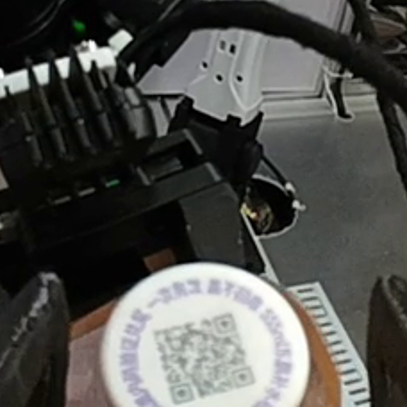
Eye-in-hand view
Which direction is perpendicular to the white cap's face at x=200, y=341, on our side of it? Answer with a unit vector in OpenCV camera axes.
[0.11, -0.40, -0.91]

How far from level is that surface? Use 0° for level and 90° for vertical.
22 deg.

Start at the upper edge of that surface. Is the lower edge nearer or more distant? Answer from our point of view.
Nearer.

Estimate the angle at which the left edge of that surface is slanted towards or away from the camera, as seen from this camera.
6 deg towards.

